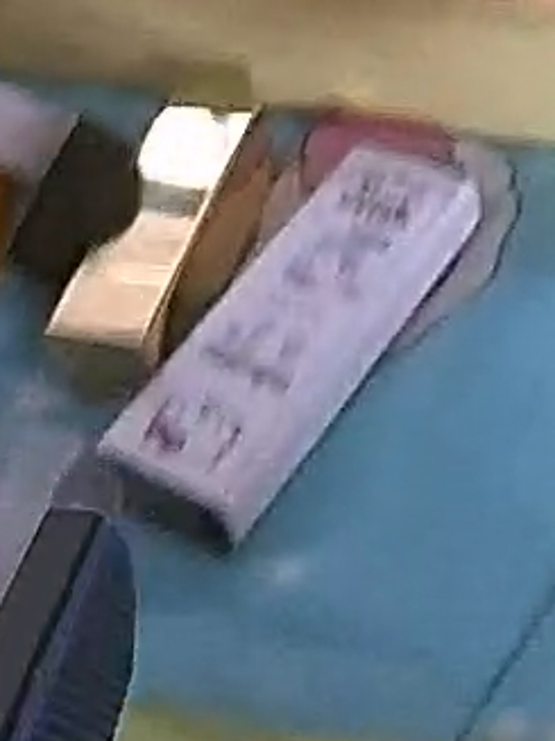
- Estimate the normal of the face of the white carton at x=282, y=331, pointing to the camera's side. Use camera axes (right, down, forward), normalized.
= (-0.16, -0.65, -0.74)
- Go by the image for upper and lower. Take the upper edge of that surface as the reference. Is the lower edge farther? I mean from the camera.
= no
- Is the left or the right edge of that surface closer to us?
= right
